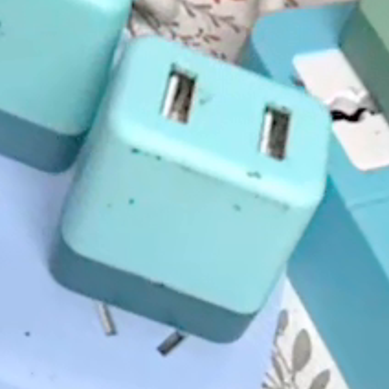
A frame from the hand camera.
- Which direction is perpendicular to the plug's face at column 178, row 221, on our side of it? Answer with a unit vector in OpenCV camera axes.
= [-0.17, 0.69, -0.71]
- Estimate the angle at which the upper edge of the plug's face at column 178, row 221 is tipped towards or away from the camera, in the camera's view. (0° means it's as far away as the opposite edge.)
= Towards by 46°
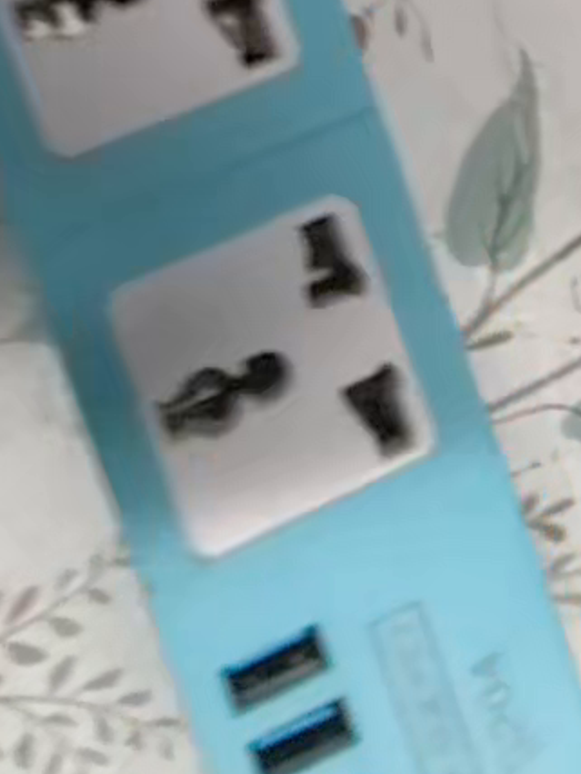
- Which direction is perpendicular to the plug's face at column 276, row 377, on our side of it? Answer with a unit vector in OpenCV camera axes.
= [0.19, 0.14, -0.97]
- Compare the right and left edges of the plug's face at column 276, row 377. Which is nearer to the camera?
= Left
